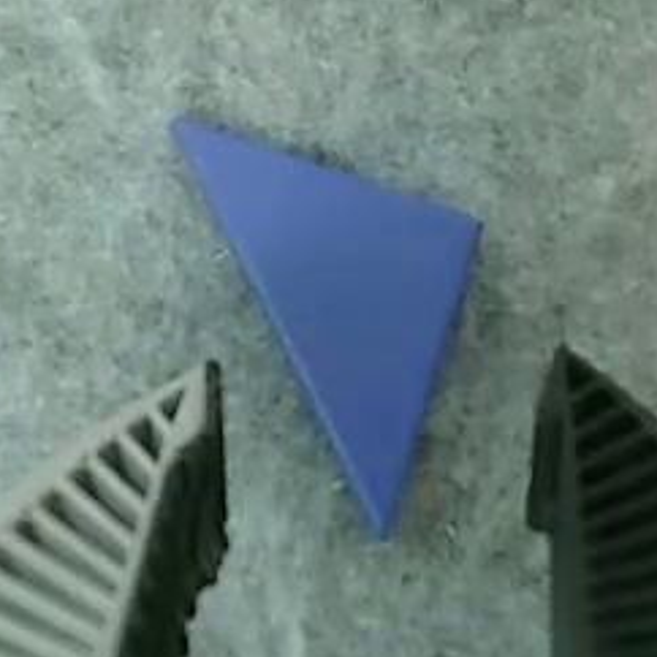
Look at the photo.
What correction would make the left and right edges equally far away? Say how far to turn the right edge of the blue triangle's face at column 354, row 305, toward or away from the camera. turn it toward the camera by 6°
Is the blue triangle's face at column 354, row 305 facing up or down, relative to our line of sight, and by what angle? up by 9°
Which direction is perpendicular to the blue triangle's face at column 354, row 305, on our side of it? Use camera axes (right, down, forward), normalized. x=0.09, y=-0.14, z=-0.99
